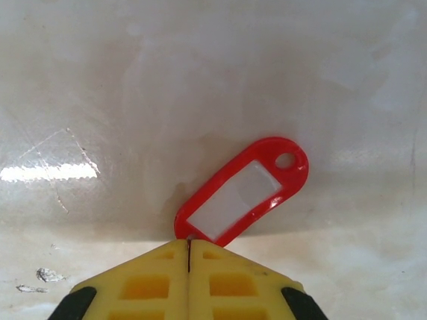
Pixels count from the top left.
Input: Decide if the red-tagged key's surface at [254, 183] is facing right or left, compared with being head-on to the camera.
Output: right
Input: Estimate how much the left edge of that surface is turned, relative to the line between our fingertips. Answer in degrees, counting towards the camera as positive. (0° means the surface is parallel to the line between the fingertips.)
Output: 3
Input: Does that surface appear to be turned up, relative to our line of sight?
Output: no
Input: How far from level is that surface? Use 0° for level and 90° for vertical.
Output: 1°
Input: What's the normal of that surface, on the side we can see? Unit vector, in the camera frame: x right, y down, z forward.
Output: [0.13, 0.45, -0.88]
